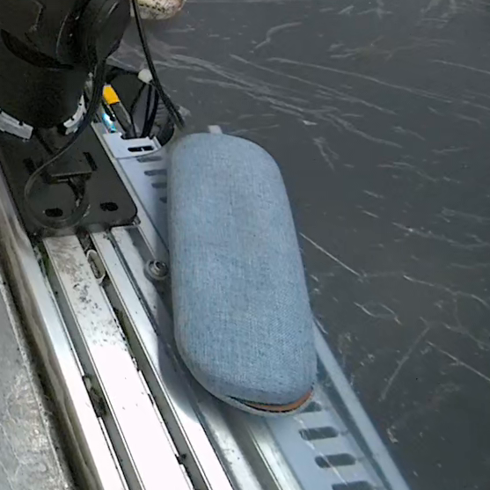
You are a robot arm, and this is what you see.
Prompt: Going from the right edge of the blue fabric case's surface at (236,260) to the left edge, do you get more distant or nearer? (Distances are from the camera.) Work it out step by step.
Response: Normal (right, down, forward): x=0.19, y=-0.62, z=-0.76
Result: nearer

